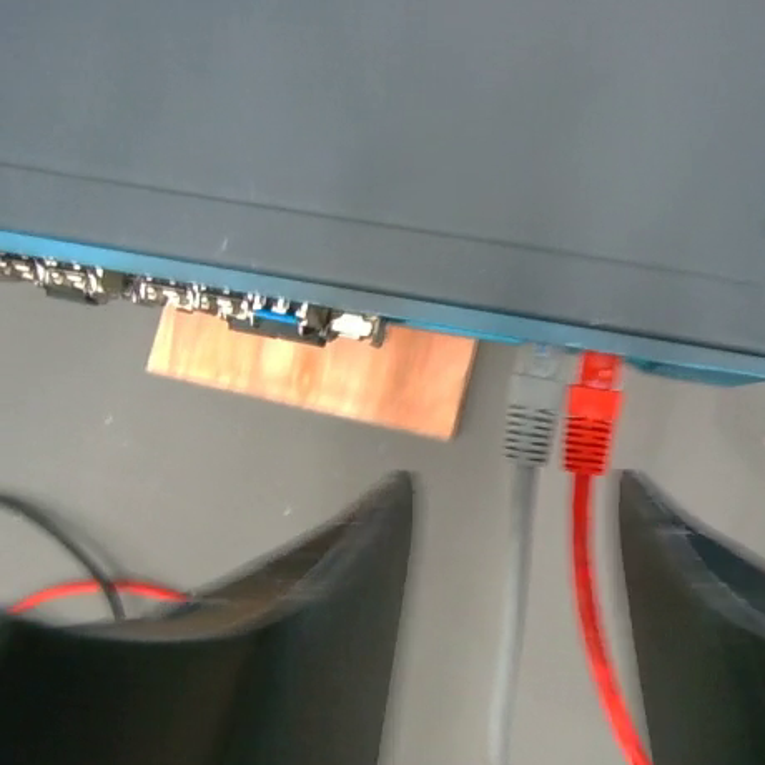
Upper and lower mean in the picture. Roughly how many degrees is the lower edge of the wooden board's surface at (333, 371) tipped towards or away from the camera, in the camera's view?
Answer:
7° towards
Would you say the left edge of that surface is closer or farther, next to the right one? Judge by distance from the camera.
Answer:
Farther
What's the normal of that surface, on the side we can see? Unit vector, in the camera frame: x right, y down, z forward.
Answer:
[-0.28, -0.10, -0.96]
